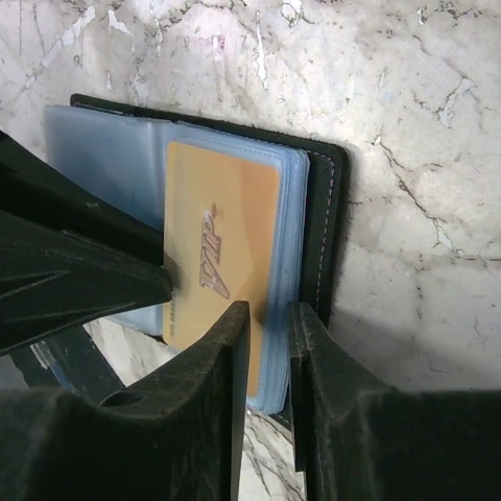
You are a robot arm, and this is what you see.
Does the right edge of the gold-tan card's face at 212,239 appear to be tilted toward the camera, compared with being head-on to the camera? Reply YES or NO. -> YES
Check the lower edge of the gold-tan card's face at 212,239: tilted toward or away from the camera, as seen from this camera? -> away
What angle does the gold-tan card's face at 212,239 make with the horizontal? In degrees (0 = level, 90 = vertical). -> 3 degrees
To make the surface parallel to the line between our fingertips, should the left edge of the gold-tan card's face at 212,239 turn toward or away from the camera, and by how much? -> turn it toward the camera by 38 degrees
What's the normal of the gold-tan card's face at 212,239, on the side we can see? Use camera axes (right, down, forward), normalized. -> x=-0.67, y=0.22, z=-0.71
